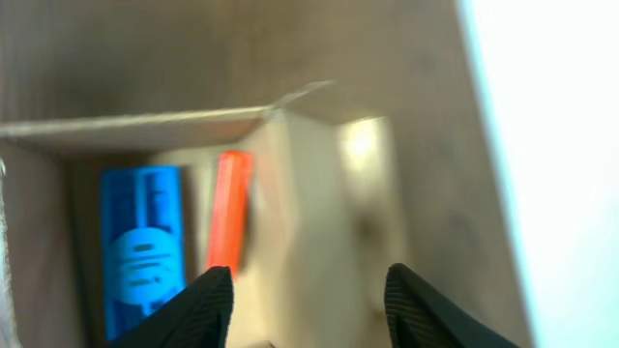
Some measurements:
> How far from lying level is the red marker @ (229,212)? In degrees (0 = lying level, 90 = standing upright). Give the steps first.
Ends: upper (237,151); lower (221,277)
Axis, lower to upper (right, down, forward): x=0.13, y=-0.99, z=-0.02
Up: x=0.41, y=-0.09, z=-0.91
Result: 9 degrees
